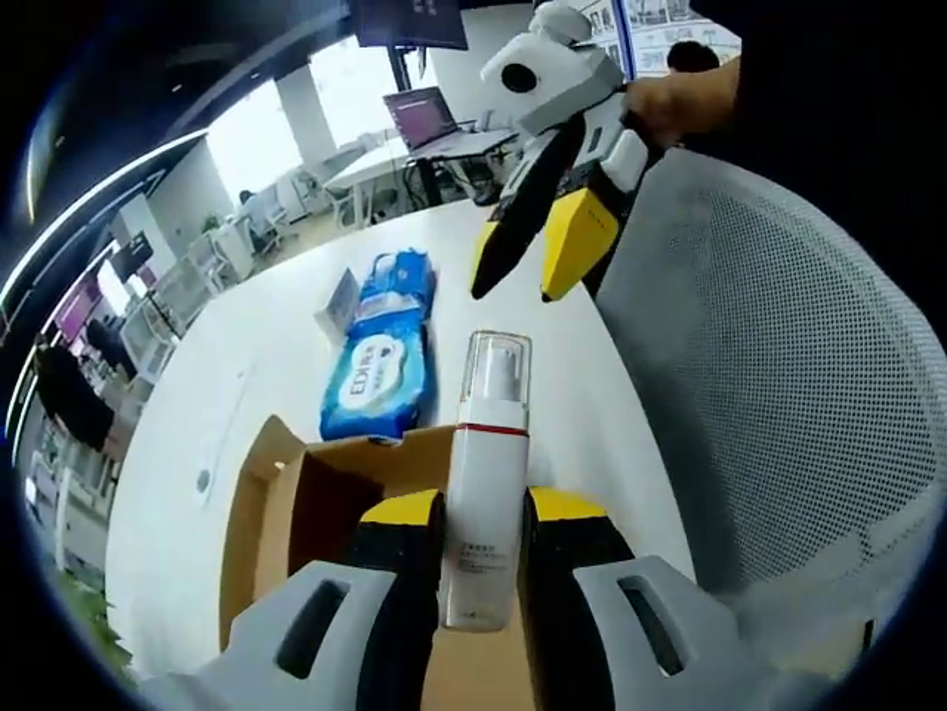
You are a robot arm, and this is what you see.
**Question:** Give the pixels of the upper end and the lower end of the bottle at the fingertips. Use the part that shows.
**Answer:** <502, 333> and <472, 632>

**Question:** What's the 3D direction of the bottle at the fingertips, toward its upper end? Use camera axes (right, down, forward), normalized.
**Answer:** (0.11, -0.89, 0.45)

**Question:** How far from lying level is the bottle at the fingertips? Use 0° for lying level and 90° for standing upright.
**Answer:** 14 deg

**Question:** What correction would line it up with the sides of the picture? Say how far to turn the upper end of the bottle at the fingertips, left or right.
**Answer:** Turn it left by 6 deg

